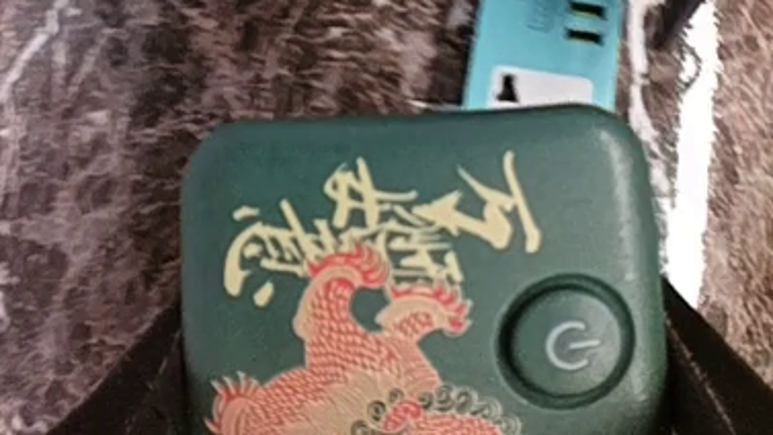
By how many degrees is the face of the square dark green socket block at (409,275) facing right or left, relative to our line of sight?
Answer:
1 deg left
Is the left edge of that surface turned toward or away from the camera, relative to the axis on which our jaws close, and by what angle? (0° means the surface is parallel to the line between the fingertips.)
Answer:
1 deg toward
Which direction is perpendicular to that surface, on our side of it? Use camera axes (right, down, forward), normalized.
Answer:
x=-0.05, y=-0.05, z=-1.00
